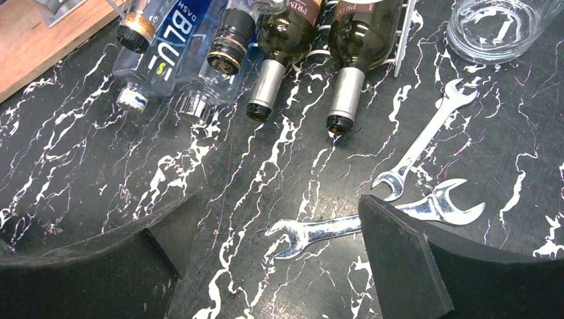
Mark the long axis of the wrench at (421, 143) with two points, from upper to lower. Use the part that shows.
(467, 81) and (380, 197)
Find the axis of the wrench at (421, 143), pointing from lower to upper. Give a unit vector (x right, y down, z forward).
x=0.64, y=-0.76, z=0.13
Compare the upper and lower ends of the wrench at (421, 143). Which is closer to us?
Lower.
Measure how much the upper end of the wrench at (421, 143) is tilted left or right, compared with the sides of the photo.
37 degrees right.
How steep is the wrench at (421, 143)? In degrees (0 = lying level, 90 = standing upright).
0 degrees.
